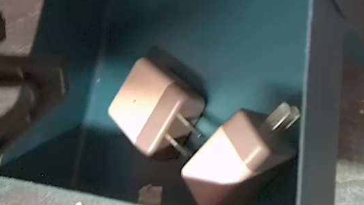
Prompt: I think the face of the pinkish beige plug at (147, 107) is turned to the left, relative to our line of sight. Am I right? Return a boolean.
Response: true

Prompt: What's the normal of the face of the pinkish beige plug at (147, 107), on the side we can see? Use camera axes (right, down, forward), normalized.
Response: x=-0.54, y=-0.19, z=-0.82

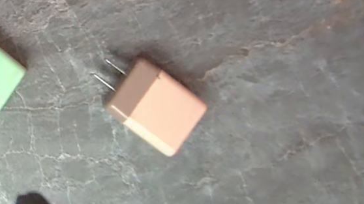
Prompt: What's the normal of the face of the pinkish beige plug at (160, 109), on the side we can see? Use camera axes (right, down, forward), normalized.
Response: x=0.29, y=0.01, z=-0.96

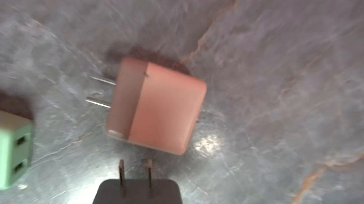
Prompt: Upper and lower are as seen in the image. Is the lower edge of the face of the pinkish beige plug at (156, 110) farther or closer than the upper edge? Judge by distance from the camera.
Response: farther

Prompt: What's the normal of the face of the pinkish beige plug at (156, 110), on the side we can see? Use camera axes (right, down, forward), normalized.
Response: x=0.21, y=0.15, z=-0.97

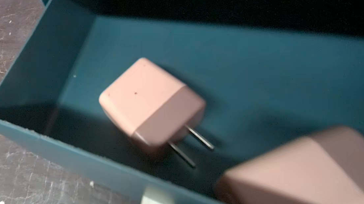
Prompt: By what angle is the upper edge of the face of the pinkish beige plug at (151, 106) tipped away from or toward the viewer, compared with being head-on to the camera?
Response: 23° away

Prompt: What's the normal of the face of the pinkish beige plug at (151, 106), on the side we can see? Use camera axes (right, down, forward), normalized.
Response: x=0.11, y=-0.40, z=-0.91

